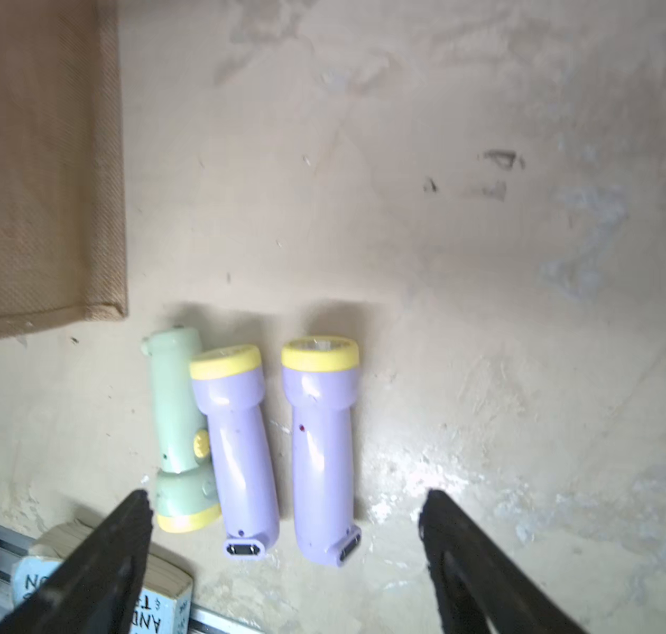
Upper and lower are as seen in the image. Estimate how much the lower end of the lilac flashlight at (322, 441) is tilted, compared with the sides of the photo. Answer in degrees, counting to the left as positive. -2
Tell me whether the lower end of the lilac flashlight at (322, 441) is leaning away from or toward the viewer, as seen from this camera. Away.
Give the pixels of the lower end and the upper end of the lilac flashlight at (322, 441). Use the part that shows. (326, 566) and (318, 336)
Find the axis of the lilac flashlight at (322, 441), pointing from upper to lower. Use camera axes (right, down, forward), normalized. (0.03, 0.99, 0.17)
